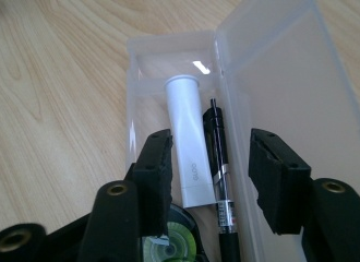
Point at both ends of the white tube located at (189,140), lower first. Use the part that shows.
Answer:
(200,205) and (178,75)
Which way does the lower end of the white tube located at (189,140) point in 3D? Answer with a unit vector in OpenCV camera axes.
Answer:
[0.15, 0.95, -0.27]
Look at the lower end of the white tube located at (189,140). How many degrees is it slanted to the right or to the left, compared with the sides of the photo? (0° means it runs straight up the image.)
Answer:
To the right by 9°
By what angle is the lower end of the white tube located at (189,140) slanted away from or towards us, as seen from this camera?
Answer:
Towards us by 14°
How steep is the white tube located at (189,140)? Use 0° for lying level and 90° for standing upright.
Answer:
6°
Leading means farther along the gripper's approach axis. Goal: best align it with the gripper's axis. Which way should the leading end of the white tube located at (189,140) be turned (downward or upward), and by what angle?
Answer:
Turn it downward by 57°
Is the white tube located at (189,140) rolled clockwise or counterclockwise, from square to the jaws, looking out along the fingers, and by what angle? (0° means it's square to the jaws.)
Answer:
Counterclockwise by 11°
